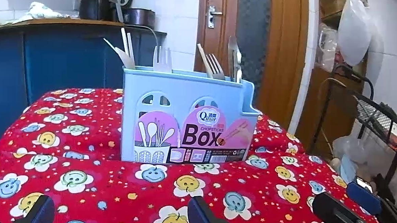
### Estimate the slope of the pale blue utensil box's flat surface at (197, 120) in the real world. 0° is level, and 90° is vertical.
86 deg

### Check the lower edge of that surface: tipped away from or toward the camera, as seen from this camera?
away from the camera

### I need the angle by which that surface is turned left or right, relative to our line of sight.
23 deg right

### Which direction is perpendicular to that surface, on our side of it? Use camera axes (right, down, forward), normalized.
(0.38, 0.31, -0.87)

